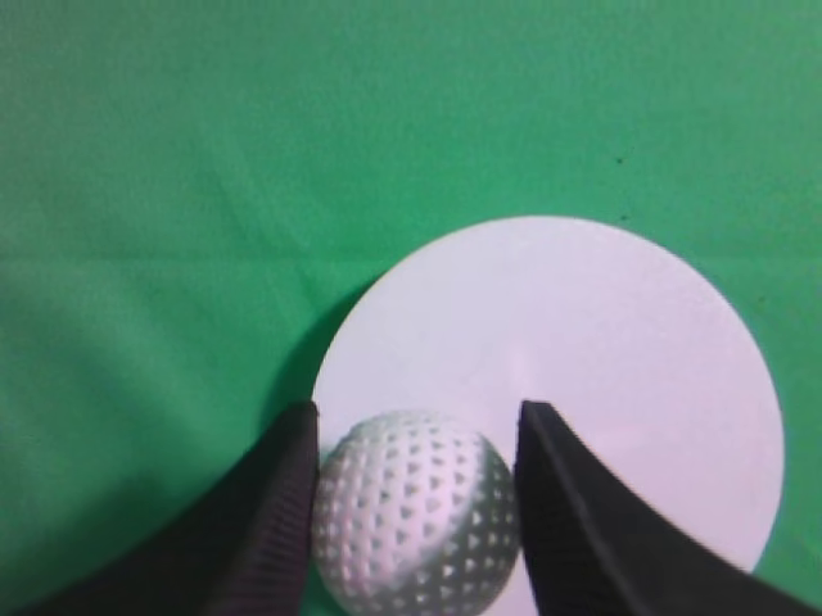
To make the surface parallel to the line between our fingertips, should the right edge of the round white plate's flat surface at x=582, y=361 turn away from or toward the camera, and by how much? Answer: turn it away from the camera by 6°
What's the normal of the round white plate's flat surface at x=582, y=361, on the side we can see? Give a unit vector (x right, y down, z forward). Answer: x=-0.11, y=0.04, z=-0.99
